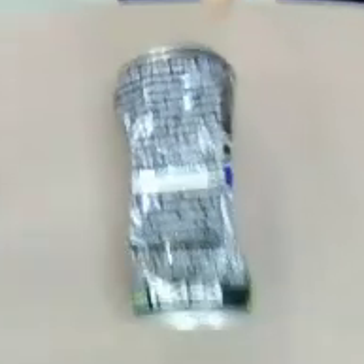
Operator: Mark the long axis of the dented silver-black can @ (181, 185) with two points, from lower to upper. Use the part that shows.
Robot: (188, 323) and (172, 47)
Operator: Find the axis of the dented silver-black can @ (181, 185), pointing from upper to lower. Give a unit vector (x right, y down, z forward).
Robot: [0.05, 0.97, -0.25]
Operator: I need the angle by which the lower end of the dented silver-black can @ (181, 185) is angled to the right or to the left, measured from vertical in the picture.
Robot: Right by 3°.
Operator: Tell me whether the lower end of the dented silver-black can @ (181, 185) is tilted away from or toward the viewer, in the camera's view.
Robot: Toward.
